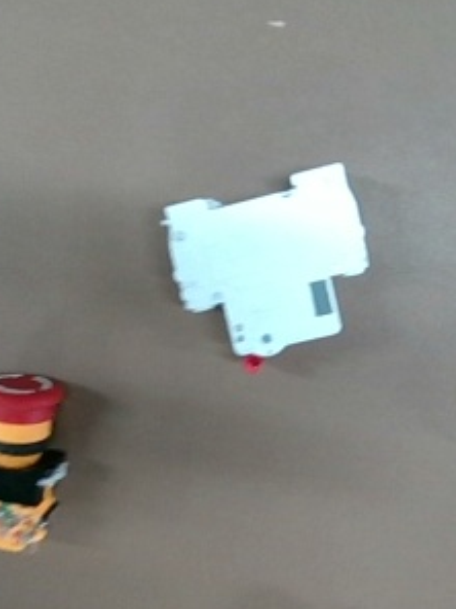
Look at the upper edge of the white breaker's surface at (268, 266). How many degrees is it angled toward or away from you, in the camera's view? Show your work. Normal (right, down, forward): (-0.09, 0.09, -0.99)
Result: 2 degrees toward me
